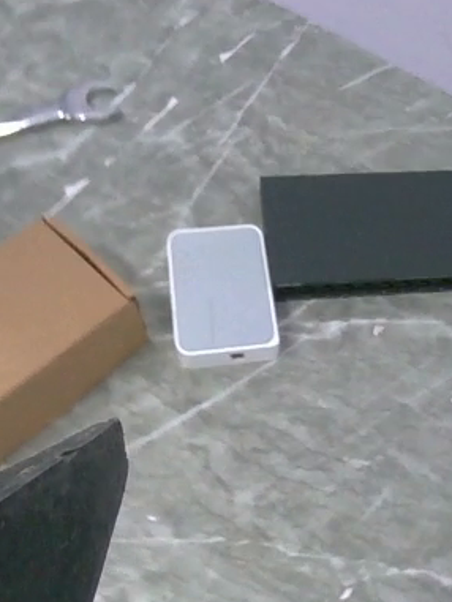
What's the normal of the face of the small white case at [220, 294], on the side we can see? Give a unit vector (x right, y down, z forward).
[-0.05, -0.51, -0.86]
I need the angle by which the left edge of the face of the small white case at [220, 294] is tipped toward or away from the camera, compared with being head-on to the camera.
Away by 4°.
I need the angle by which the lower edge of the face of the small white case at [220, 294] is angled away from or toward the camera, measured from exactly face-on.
Toward by 31°.
